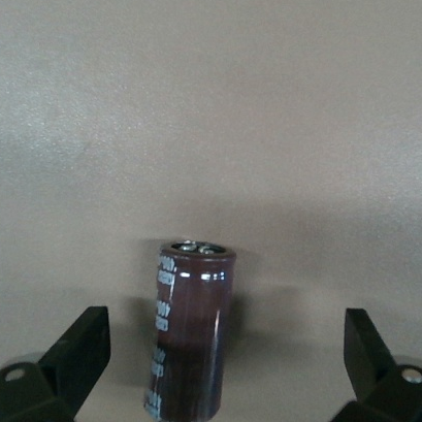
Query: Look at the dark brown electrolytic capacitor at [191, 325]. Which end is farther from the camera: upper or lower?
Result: the lower end
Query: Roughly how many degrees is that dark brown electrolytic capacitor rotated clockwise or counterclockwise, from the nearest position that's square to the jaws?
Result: clockwise by 6°
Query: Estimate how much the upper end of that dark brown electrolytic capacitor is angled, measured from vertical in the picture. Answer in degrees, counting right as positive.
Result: 4
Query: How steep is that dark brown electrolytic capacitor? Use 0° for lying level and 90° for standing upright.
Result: 0°
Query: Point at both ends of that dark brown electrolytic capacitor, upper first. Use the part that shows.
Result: [197, 241] and [184, 421]
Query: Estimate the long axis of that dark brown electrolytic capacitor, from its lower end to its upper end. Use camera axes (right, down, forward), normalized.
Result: (0.07, -0.99, -0.09)
